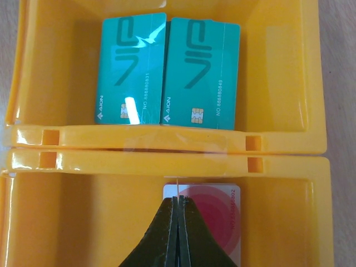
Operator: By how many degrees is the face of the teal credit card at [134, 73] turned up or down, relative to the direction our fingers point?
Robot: 29 deg up
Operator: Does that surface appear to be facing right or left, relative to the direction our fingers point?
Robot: Left
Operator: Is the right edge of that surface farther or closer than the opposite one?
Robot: Closer
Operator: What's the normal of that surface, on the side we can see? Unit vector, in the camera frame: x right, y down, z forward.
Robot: [-0.16, -0.05, -0.99]
